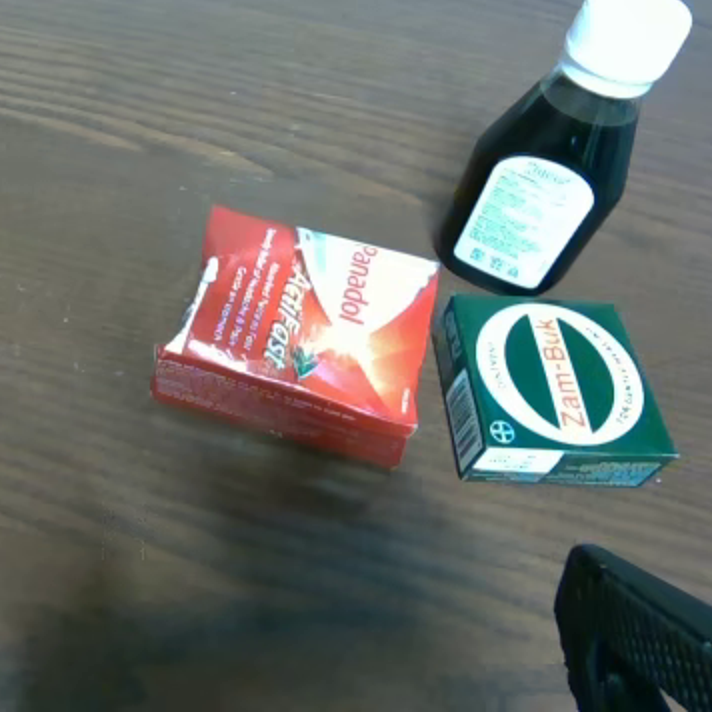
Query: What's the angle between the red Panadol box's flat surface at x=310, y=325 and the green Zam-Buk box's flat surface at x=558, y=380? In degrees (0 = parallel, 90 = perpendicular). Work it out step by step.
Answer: Normal (right, down, forward): x=0.25, y=-0.47, z=-0.85
Other normal: x=0.19, y=-0.53, z=-0.83
Result: 5 degrees
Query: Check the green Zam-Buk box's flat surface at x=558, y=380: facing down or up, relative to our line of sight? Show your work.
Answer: Normal (right, down, forward): x=0.19, y=-0.53, z=-0.83
Result: Up
